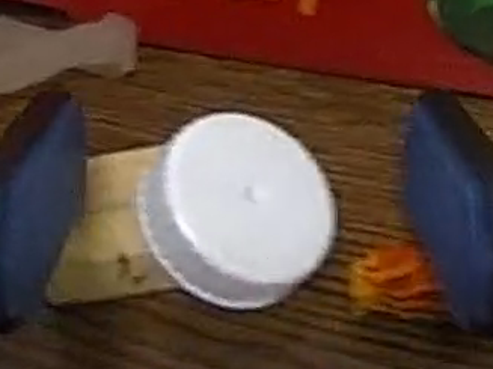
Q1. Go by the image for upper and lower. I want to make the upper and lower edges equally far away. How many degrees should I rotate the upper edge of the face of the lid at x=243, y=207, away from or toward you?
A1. Turn it 28° toward me.

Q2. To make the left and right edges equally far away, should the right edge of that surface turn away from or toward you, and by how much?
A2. Turn it 23° toward me.

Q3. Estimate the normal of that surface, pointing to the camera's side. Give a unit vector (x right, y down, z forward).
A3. x=0.35, y=-0.46, z=-0.82

